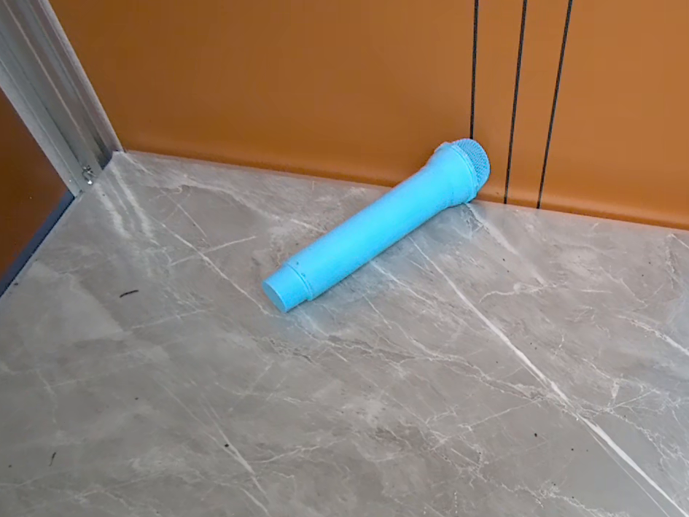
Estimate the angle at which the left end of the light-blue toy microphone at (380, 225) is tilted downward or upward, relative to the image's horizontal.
downward by 35°
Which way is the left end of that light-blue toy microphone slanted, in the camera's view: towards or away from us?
towards us
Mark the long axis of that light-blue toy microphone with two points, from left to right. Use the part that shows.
(272, 301) and (484, 151)
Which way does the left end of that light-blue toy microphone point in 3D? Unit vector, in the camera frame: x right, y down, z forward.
[-0.74, 0.54, -0.39]
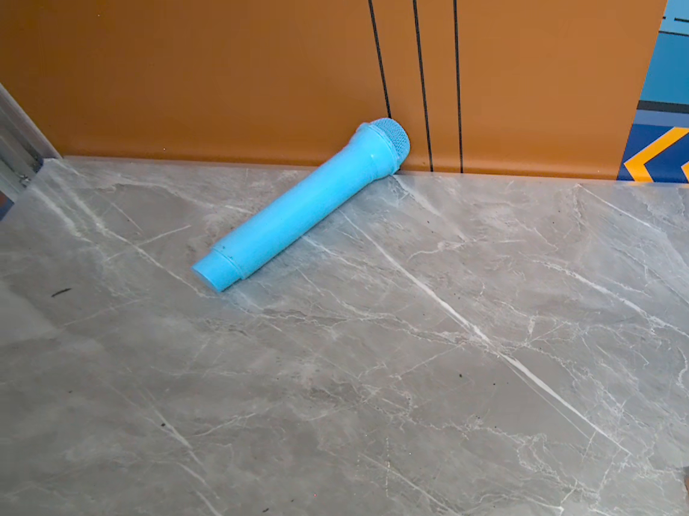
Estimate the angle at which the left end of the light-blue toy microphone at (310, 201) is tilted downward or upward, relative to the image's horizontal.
downward by 38°
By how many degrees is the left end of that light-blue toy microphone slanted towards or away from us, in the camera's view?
towards us by 23°
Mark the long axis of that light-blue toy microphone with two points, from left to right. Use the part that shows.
(206, 282) and (403, 130)
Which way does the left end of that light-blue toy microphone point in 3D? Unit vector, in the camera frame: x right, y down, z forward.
[-0.68, 0.65, -0.35]
